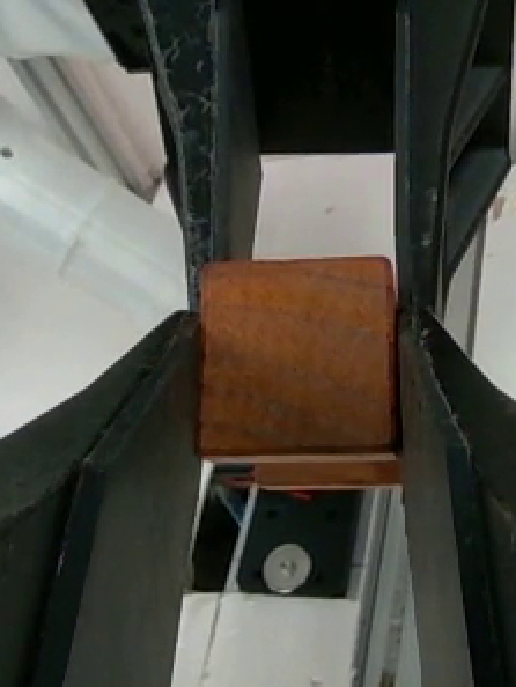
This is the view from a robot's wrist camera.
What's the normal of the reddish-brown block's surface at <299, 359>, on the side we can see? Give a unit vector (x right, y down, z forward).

(-0.18, -0.18, -0.97)

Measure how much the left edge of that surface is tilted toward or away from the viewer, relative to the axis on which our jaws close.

5° away.

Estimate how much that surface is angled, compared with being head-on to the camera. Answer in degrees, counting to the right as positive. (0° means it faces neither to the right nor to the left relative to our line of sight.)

-8

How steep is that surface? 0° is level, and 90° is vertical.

29°.

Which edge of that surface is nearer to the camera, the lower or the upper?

Lower.

